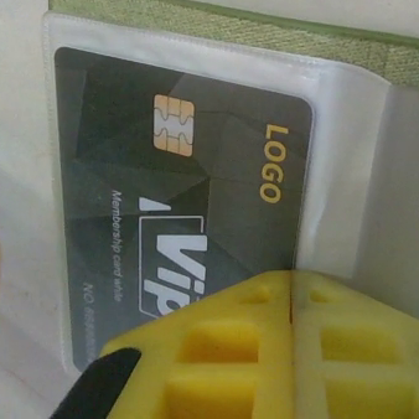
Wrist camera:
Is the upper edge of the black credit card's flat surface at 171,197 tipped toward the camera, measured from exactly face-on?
Yes.
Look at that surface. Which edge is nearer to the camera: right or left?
Right.
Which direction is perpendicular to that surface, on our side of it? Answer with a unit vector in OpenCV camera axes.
(-0.57, 0.40, -0.72)
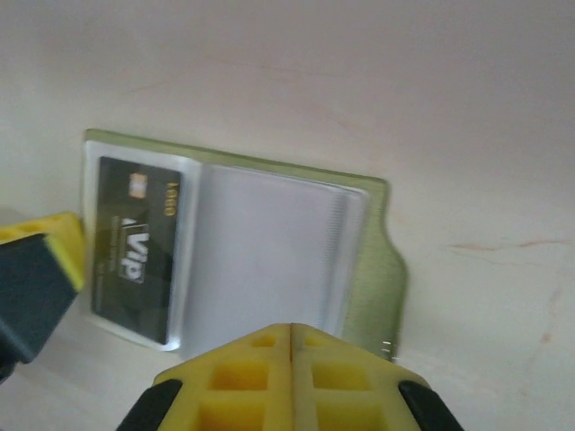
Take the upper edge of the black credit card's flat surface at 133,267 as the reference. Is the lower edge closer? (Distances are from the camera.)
No.
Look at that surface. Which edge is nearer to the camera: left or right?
Right.
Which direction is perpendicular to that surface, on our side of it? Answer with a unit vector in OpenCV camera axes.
(-0.37, 0.13, -0.92)
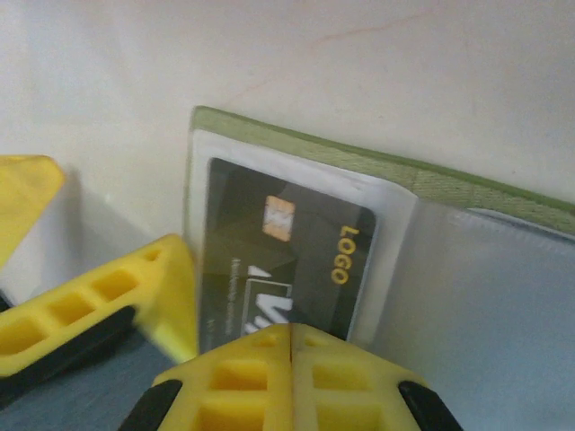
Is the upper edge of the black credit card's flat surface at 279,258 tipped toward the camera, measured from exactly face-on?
Yes.
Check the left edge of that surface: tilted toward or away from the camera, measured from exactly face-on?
Away.
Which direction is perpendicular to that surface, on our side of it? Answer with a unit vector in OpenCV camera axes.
(-0.53, 0.16, -0.83)
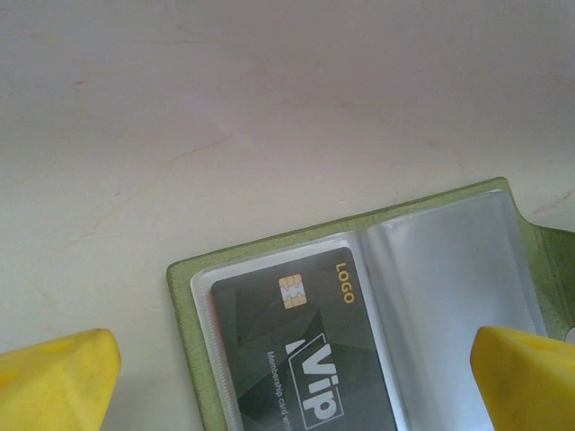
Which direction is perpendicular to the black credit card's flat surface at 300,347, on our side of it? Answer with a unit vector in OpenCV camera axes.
(0.21, -0.14, -0.97)
